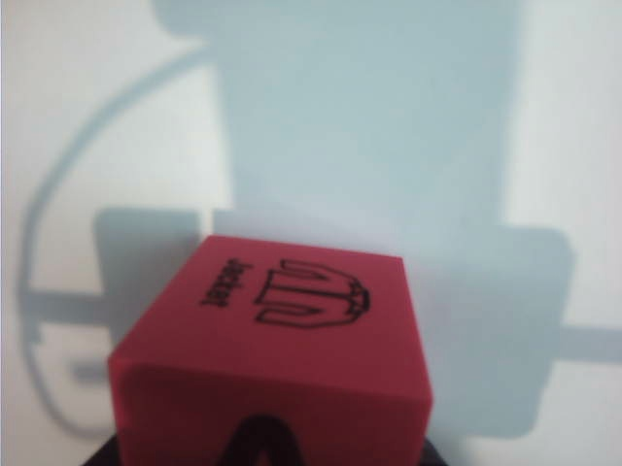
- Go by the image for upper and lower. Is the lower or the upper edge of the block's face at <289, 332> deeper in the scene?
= Upper.
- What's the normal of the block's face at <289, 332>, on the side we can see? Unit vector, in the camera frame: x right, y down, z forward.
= x=0.10, y=-0.92, z=-0.39
